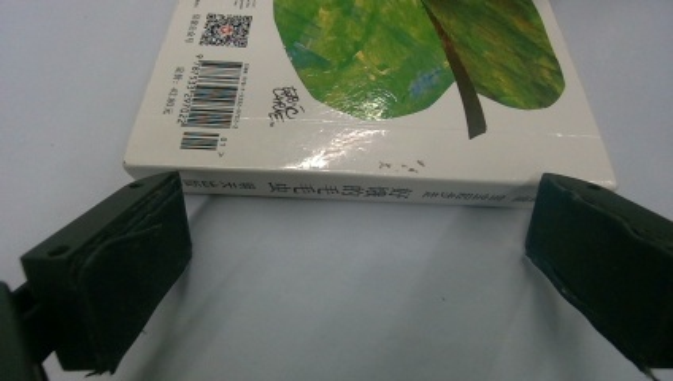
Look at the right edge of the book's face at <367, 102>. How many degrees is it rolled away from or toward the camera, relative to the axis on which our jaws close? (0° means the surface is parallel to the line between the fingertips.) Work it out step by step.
Normal (right, down, forward): [0.04, -0.40, -0.92]
Line between the fingertips: [1.00, 0.00, 0.00]
Result: 2 degrees away
